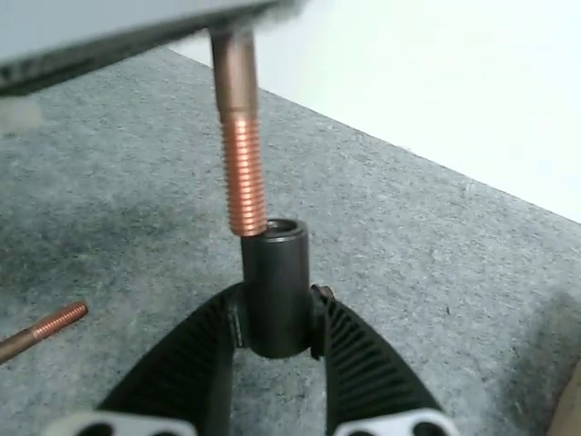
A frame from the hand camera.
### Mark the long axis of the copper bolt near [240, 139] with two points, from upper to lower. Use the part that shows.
[231, 32] and [248, 236]

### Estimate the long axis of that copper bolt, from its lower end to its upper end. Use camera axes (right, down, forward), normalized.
[-0.05, -0.96, -0.27]

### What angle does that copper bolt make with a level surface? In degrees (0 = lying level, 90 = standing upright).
66 degrees

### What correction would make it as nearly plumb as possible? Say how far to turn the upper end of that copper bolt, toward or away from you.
Turn it 23 degrees toward me

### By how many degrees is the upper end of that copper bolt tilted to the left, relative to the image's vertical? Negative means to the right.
5

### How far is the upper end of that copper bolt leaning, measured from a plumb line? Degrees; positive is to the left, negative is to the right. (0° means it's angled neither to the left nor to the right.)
9

